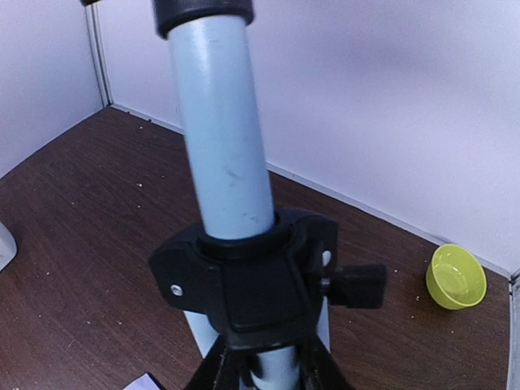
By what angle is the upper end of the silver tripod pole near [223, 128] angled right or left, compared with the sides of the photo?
9 degrees left
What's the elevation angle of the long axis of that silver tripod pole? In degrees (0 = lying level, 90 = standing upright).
61 degrees
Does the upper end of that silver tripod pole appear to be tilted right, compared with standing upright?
No
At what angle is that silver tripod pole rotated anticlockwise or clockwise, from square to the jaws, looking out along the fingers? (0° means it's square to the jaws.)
6 degrees anticlockwise
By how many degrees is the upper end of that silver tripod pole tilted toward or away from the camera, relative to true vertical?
28 degrees away
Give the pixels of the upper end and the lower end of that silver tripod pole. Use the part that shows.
[207, 16] and [242, 238]
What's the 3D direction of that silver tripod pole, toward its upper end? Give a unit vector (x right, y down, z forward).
x=-0.14, y=-0.94, z=-0.32
